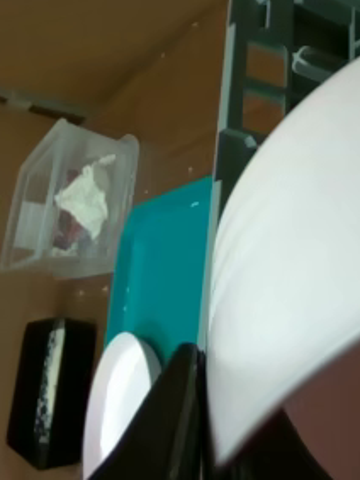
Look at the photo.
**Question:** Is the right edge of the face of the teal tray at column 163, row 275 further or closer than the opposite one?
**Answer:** closer

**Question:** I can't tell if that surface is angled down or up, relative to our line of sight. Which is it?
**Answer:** up

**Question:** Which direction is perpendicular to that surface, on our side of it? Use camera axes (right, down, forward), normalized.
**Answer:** x=-0.89, y=-0.18, z=-0.41

